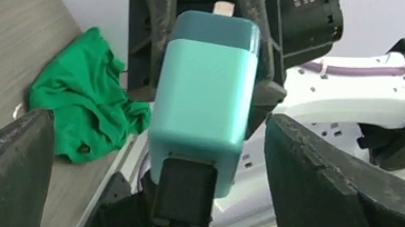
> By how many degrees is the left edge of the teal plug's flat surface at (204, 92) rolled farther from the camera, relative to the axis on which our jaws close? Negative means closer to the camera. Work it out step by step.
Normal (right, down, forward): (0.05, -0.42, -0.91)
Line between the fingertips: (1.00, 0.00, 0.08)
Result: 1
